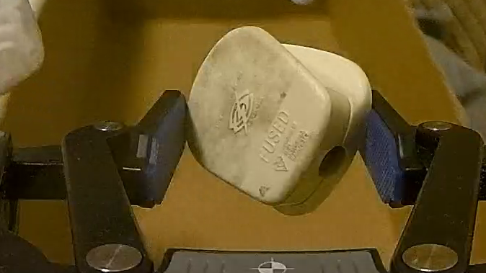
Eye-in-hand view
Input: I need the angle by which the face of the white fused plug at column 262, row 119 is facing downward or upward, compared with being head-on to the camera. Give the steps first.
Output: Normal (right, down, forward): [-0.67, -0.07, -0.74]
Result: Up by 7 degrees
